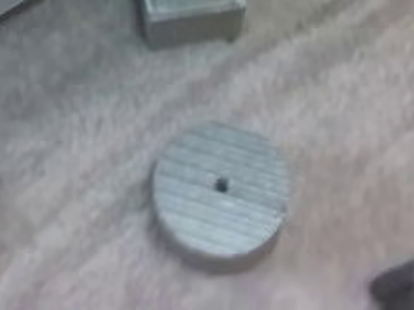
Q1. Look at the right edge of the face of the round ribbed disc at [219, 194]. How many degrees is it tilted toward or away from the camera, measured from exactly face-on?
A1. 2 degrees away from the camera

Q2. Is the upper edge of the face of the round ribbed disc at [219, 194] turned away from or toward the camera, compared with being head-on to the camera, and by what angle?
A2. 17 degrees away from the camera

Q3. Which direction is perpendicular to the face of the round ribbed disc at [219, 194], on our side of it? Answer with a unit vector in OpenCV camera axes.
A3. (0.03, -0.33, -0.94)

